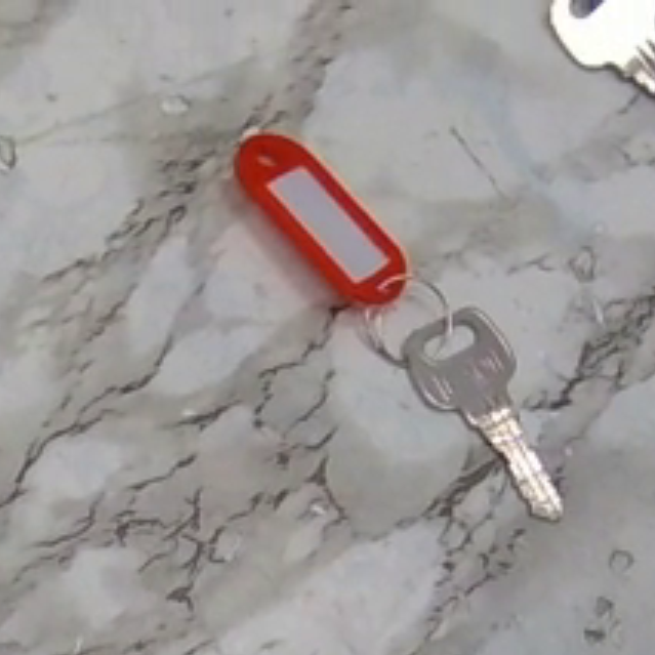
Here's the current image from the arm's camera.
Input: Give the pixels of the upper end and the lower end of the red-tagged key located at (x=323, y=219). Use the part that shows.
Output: (x=246, y=140) and (x=398, y=296)
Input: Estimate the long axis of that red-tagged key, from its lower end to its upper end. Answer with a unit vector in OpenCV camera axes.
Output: [-0.70, -0.70, 0.15]
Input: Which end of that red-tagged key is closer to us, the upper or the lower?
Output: the lower end
